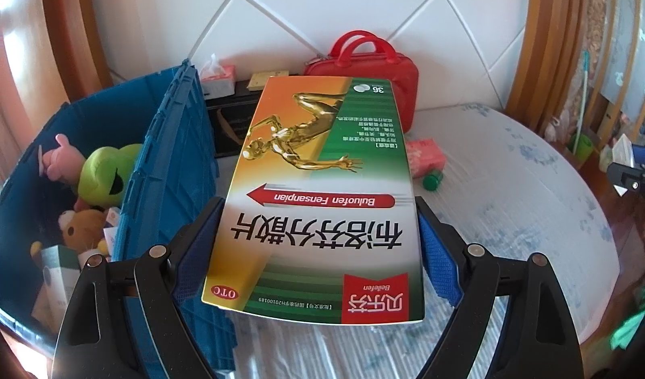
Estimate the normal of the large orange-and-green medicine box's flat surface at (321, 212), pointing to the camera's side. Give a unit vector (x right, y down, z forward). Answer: [-0.02, -0.49, -0.87]
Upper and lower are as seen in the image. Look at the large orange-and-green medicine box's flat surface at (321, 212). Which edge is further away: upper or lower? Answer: Upper
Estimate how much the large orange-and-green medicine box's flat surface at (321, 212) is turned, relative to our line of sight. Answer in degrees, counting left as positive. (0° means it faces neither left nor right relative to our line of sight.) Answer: 2
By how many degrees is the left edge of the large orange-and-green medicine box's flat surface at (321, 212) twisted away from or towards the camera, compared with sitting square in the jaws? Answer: Away by 3°
